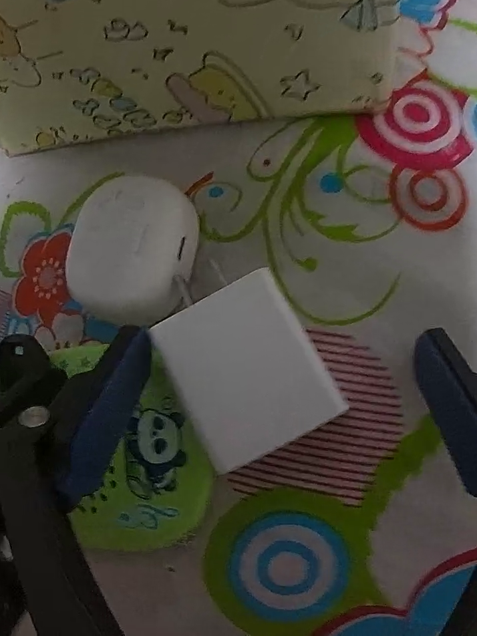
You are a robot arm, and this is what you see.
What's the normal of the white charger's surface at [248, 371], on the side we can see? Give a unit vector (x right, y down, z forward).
x=-0.25, y=-0.21, z=-0.94
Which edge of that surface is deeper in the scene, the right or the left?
Left.
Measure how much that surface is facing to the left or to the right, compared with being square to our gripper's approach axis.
Left by 12 degrees.
